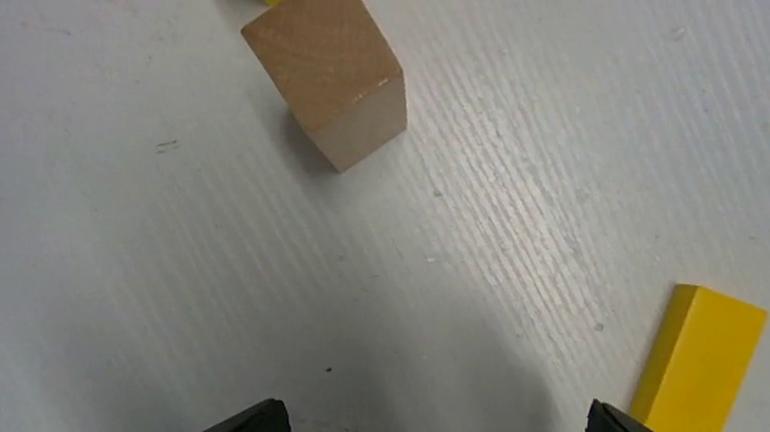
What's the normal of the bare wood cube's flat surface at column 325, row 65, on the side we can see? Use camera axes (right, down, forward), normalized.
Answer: (-0.09, -0.03, -1.00)
